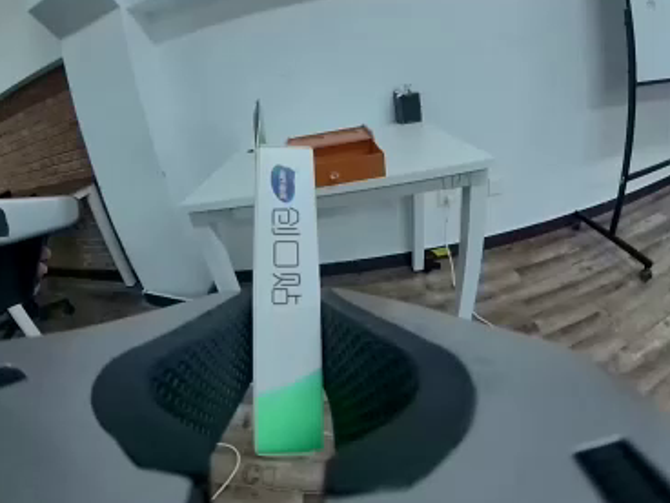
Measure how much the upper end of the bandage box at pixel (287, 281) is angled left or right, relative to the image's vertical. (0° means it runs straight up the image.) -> left by 2°
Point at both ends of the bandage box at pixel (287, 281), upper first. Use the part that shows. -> (283, 127) and (291, 456)
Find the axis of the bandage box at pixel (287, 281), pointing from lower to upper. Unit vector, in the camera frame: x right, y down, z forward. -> x=-0.06, y=-1.00, z=0.02
